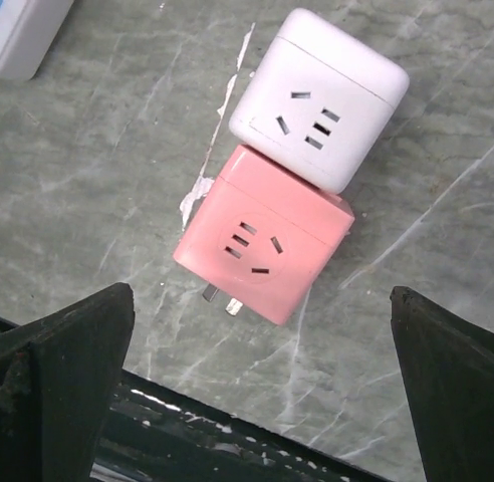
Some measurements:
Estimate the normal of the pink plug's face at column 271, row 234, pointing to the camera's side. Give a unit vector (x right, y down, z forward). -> x=-0.16, y=0.20, z=-0.97
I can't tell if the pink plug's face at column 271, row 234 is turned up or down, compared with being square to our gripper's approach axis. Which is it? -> up
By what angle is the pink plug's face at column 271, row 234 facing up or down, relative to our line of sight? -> 11 deg down
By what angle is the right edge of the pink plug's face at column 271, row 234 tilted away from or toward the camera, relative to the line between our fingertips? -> 5 deg toward the camera
